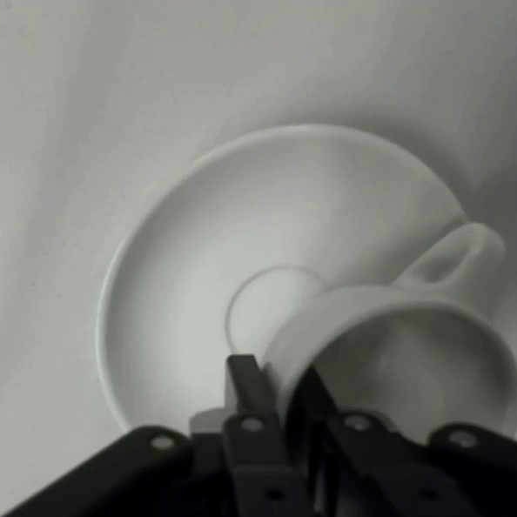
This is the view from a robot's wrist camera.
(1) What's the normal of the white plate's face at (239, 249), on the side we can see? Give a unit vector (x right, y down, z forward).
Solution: (0.28, 0.30, -0.91)
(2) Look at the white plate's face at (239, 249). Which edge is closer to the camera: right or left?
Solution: left
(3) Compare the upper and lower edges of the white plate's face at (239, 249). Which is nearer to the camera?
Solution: upper
